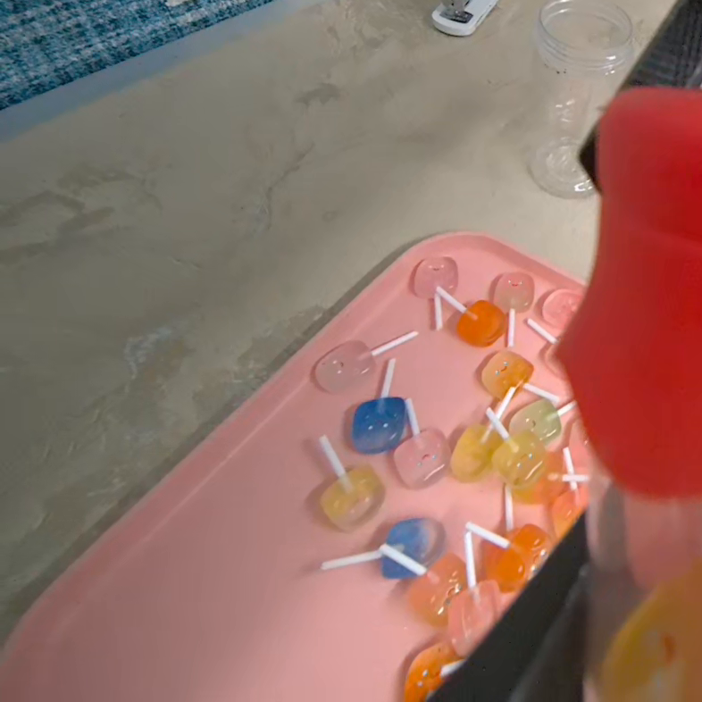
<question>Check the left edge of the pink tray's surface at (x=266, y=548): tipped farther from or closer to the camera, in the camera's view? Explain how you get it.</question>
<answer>Normal (right, down, forward): x=-0.22, y=-0.49, z=-0.84
Result: farther from the camera</answer>
